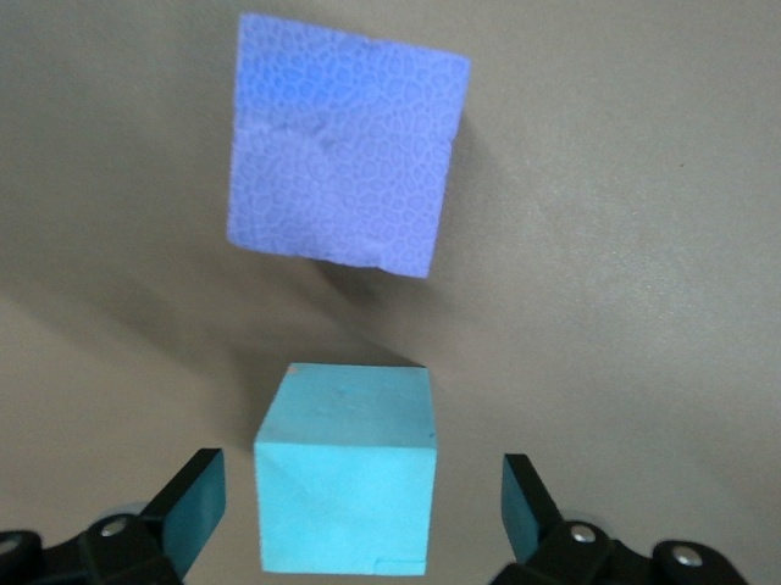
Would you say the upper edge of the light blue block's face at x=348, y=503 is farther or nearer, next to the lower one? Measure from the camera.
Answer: nearer
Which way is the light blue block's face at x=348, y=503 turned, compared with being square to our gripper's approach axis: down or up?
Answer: down
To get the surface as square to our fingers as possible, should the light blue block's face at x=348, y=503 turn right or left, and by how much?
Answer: 0 degrees
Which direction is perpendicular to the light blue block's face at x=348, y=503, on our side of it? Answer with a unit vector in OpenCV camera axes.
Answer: [-0.01, 0.31, -0.95]
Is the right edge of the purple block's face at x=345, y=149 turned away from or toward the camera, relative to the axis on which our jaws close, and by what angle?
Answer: 0 degrees
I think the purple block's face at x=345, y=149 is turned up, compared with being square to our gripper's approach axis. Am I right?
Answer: no
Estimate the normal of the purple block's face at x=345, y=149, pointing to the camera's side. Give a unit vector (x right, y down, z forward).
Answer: [0.00, 0.33, -0.94]
